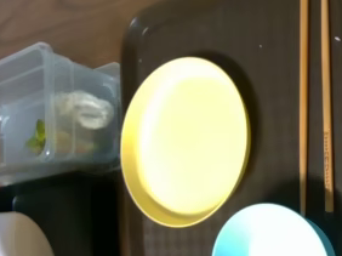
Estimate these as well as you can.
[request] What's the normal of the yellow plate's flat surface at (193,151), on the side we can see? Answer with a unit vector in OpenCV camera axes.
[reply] (-0.71, -0.15, -0.69)
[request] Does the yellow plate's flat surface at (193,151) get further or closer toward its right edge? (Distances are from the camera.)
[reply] closer
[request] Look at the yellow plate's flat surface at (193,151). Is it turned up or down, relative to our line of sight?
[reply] up
